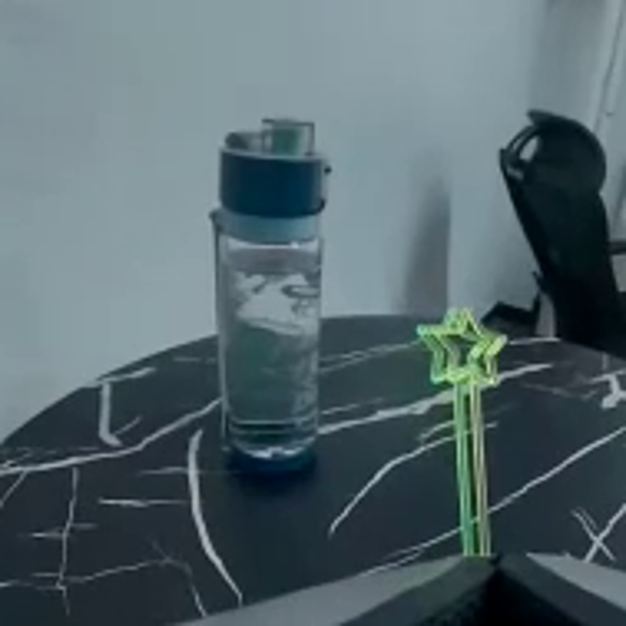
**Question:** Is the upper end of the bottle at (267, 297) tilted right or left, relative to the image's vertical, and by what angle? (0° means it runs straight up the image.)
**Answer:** 1 deg left.

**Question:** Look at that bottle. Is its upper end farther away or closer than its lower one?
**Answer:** Closer.

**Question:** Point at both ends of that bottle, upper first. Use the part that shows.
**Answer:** (272, 120) and (275, 473)

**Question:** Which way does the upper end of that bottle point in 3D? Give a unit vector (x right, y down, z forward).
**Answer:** (0.02, -0.91, -0.41)

